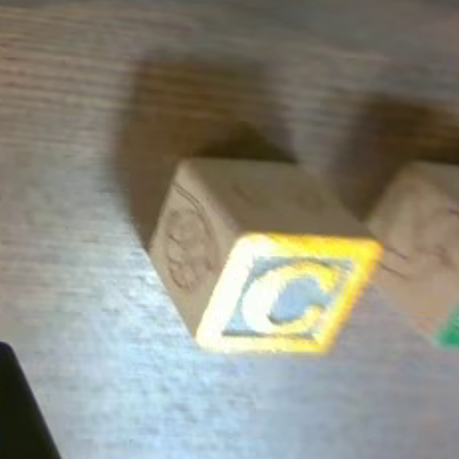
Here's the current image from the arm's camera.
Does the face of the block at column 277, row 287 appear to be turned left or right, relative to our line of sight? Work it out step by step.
Normal (right, down, forward): x=0.38, y=0.57, z=-0.73
Result: Right
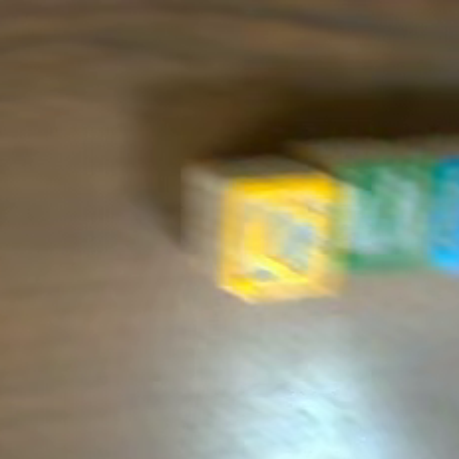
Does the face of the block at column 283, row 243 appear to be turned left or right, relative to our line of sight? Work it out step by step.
Normal (right, down, forward): x=0.34, y=0.33, z=-0.88
Result: Right
